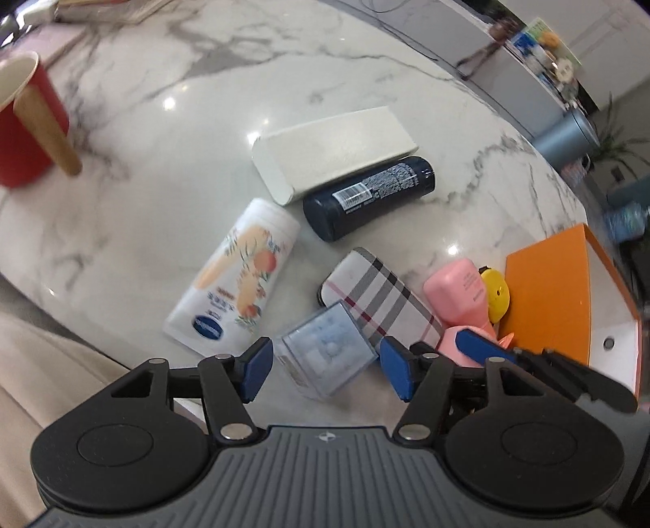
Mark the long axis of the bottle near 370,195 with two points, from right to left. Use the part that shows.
431,167 and 309,224
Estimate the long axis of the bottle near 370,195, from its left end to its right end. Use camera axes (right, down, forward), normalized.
x=0.78, y=-0.45, z=0.43
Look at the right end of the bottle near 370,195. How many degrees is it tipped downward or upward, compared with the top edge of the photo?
Up by 25 degrees.
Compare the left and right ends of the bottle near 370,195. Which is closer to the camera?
Left.
